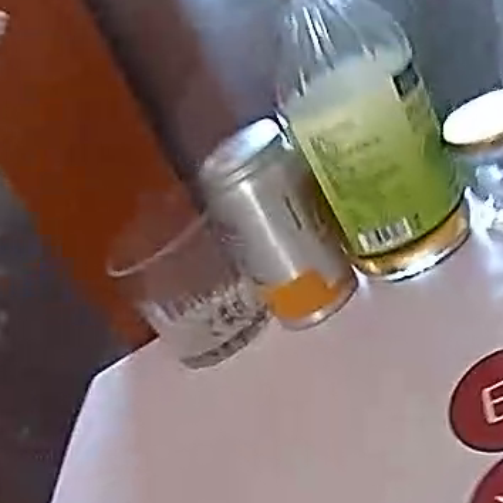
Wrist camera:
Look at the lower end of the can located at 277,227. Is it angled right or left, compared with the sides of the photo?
Right.

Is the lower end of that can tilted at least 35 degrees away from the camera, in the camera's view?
No.

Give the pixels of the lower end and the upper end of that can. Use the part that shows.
328,316 and 229,137

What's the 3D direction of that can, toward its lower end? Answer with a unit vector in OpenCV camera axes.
x=0.52, y=0.79, z=0.32

